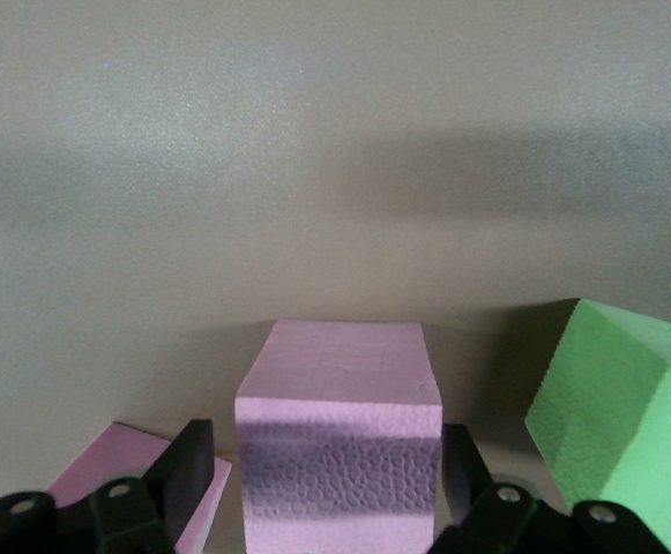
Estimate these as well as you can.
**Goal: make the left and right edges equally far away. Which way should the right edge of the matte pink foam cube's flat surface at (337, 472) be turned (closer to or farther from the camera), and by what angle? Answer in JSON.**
{"turn": "farther", "degrees": 6}

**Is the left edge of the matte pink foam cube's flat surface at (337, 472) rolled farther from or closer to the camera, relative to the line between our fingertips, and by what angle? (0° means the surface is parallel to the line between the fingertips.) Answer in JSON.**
{"direction": "farther", "degrees": 3}

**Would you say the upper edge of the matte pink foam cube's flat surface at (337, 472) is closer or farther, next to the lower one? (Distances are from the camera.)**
closer

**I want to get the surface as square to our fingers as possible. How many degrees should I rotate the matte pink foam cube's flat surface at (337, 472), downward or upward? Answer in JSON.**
{"turn": "up", "degrees": 9}

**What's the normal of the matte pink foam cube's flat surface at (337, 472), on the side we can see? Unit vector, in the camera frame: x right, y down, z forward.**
[-0.10, 0.24, -0.97]

